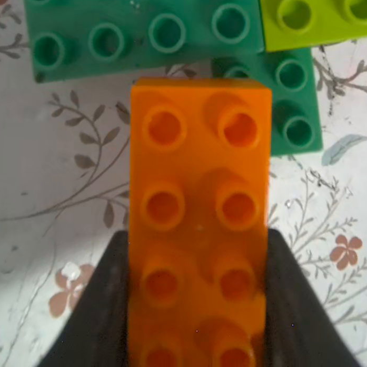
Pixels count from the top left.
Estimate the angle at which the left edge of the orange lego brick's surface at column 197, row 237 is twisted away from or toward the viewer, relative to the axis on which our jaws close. Toward the viewer by 3 deg
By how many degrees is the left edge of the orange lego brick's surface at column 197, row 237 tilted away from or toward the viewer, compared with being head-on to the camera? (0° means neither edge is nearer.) Toward the viewer by 3 deg
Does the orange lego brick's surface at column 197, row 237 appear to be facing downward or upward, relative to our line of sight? Downward
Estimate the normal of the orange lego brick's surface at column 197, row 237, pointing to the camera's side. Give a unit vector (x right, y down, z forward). x=0.01, y=0.30, z=-0.95
